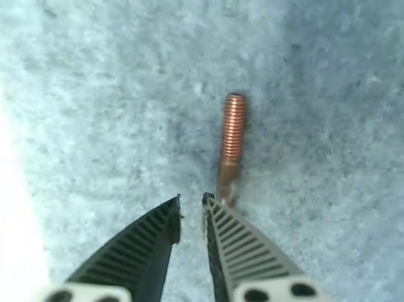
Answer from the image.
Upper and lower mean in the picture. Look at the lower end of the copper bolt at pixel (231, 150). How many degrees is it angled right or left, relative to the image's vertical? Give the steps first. Ends: lower (225, 206); upper (237, 94)
Result: Left by 6°
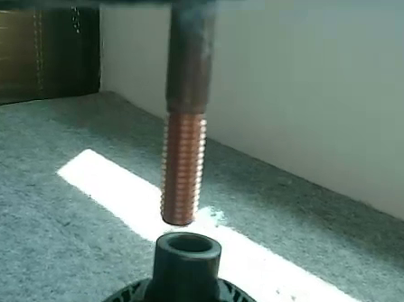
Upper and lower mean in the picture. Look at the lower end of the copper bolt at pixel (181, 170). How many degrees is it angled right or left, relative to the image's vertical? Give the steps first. Ends: lower (178, 225); upper (184, 113)
Result: Left by 3°
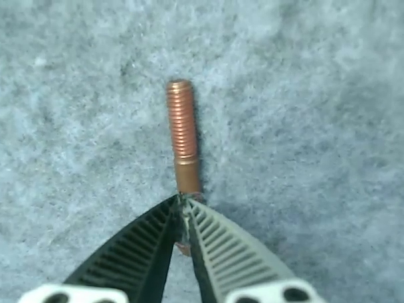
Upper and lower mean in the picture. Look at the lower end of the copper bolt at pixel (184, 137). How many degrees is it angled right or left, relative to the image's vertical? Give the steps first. Ends: lower (190, 193); upper (178, 79)
Result: Right by 6°
